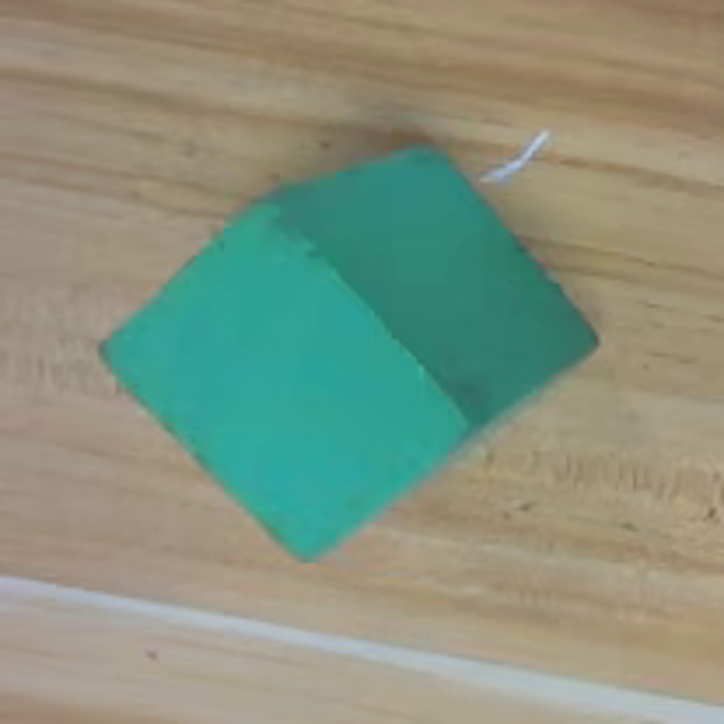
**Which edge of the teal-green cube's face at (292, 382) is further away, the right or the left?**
left

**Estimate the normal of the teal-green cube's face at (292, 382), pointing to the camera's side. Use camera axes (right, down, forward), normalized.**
x=-0.53, y=0.32, z=-0.78

